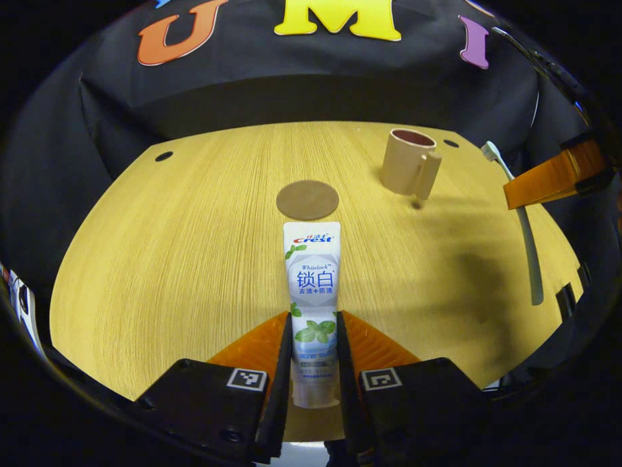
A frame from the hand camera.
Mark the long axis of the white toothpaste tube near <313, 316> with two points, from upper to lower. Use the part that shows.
<312, 221> and <316, 408>

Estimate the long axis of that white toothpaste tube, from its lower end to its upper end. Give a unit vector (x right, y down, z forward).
(0.00, -0.96, 0.28)

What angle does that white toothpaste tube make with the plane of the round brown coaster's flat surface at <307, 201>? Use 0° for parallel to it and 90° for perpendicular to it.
21°.

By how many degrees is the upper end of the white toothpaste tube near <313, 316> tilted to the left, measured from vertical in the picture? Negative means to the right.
1

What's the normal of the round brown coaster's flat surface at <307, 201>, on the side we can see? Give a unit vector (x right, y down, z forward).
(-0.01, -0.61, -0.80)

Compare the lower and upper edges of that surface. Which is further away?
Upper.

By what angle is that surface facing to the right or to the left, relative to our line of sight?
2° left.

